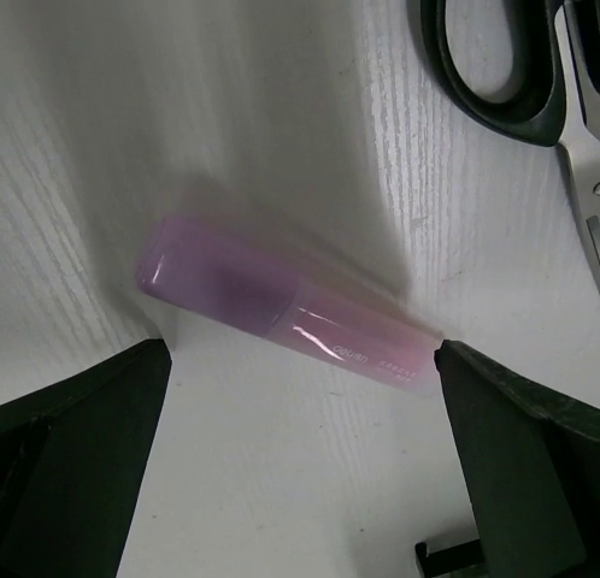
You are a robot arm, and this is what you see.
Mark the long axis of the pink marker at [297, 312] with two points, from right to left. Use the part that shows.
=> [442, 378] and [148, 244]
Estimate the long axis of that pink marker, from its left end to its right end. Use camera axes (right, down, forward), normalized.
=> x=0.80, y=0.39, z=0.46
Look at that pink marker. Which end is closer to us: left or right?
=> the left end
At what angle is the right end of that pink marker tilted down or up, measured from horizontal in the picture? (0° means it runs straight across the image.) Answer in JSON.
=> {"direction": "down", "degrees": 24}
